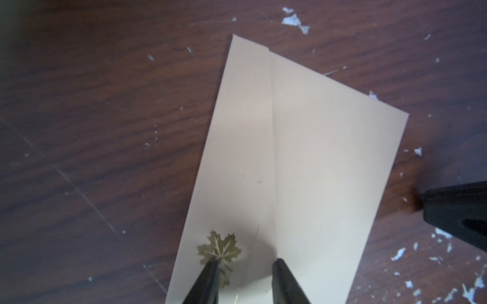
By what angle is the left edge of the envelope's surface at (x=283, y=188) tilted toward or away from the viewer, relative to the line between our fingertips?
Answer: Toward by 8°
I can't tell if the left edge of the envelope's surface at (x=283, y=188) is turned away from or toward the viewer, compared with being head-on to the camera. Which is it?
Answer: Toward
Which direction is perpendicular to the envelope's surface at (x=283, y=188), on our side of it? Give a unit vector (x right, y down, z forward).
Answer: [0.15, 0.07, -0.99]
